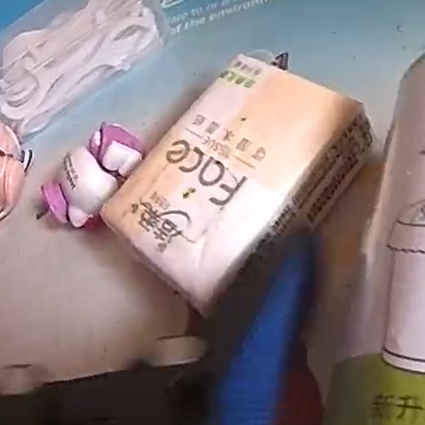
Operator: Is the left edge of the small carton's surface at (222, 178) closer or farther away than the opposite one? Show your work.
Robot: Normal (right, down, forward): (-0.47, -0.48, -0.74)
Result: farther away
